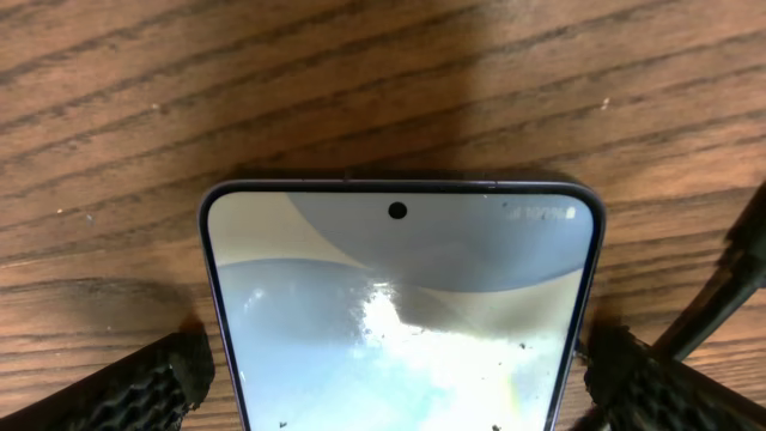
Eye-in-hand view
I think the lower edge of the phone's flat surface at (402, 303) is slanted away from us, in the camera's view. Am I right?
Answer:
Yes
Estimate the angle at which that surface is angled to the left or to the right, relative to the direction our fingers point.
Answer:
Left by 1°
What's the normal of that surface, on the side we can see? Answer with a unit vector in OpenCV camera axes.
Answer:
[-0.02, 0.41, -0.91]
